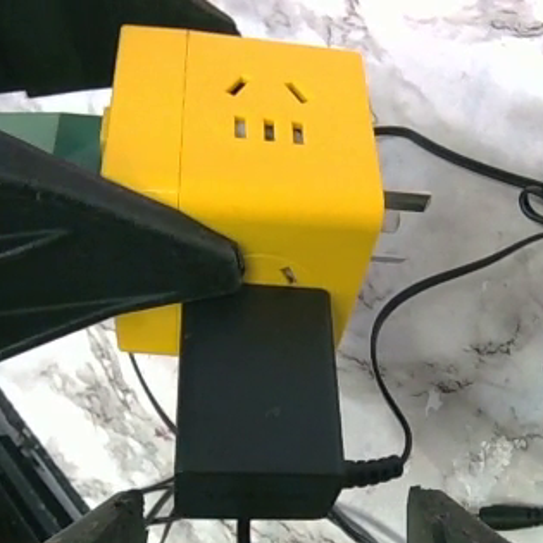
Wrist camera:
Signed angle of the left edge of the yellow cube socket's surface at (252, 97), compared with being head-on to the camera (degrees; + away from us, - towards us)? -9
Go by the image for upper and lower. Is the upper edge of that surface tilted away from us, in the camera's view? yes
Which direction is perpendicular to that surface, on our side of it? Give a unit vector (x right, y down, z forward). x=0.11, y=-0.65, z=-0.75
